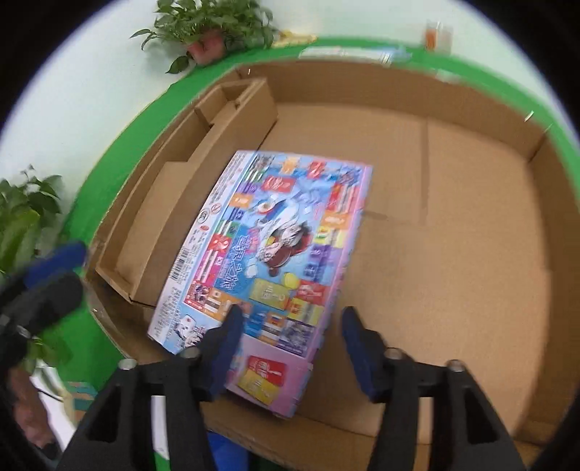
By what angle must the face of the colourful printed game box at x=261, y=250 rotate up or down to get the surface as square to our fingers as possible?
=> turn it down by 37°
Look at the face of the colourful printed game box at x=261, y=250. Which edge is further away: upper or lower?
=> upper
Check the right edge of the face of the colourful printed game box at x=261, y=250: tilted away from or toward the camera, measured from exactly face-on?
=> toward
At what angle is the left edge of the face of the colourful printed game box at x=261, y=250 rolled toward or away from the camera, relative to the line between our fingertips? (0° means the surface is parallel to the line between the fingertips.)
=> away by 13°
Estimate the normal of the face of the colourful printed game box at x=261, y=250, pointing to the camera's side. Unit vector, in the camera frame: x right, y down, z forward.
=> (-0.23, -0.43, -0.87)
